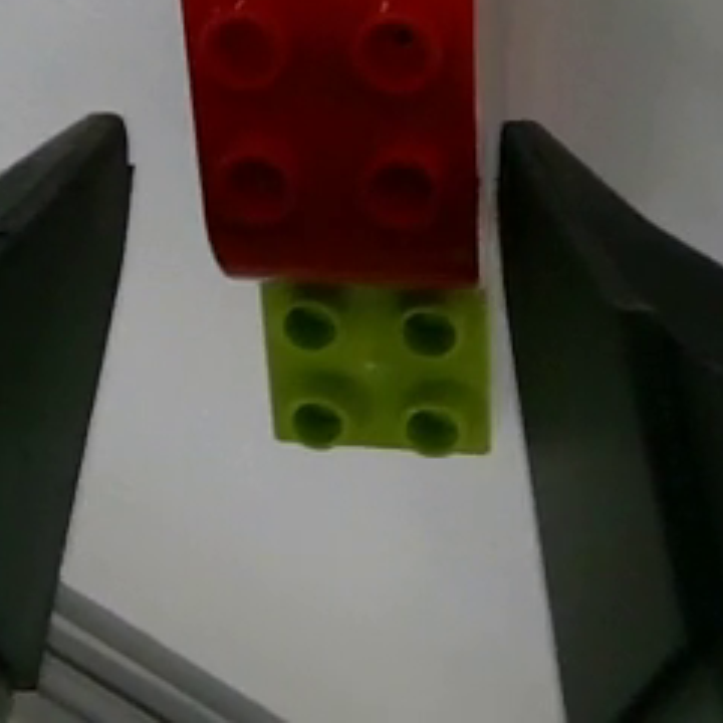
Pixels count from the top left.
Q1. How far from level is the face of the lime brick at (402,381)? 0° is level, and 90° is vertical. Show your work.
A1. Normal (right, down, forward): [-0.05, 0.74, -0.67]
Up: [-0.15, 0.62, -0.77]
Result: 11°

